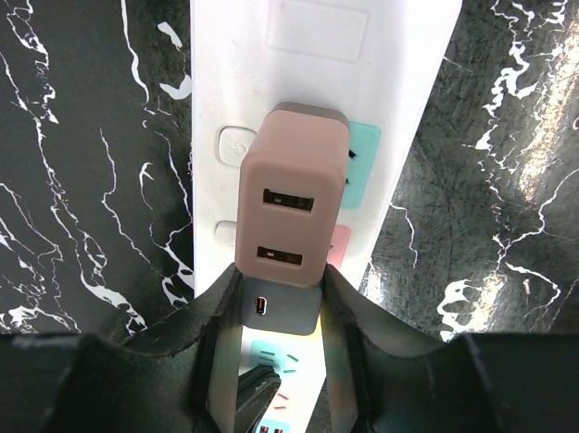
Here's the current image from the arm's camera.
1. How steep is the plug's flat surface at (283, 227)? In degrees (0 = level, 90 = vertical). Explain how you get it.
Normal (right, down, forward): (-0.09, 0.56, -0.83)
Up: (-0.11, 0.55, -0.83)
Result: 2°
